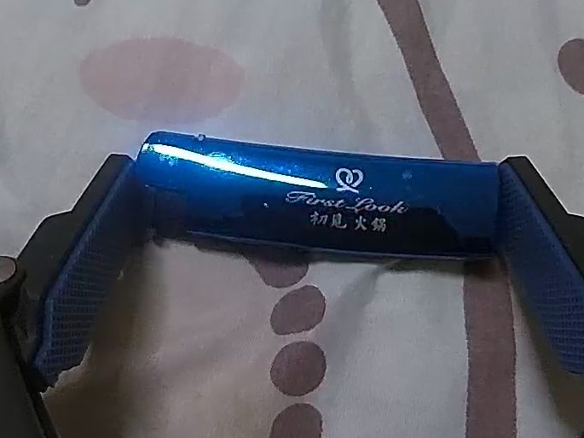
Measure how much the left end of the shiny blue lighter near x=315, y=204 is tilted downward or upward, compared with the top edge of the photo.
Upward by 7 degrees.
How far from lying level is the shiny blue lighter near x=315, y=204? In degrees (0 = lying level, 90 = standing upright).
1 degree.
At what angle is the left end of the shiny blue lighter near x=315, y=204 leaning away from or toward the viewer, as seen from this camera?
Away from the viewer by 3 degrees.
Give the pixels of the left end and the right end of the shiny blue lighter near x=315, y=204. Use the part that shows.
x=130, y=174 and x=503, y=218
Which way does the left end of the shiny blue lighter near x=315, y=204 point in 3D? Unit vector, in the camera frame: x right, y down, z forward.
[-0.99, -0.13, 0.08]
